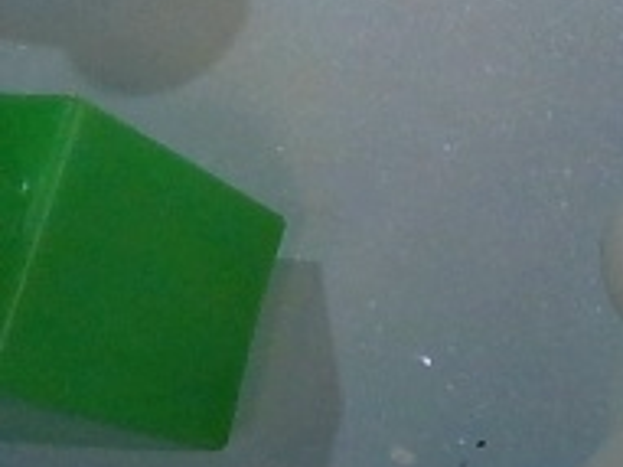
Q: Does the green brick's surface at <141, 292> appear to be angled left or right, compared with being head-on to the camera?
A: right
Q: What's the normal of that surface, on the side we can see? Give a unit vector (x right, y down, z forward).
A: [0.87, 0.08, -0.49]
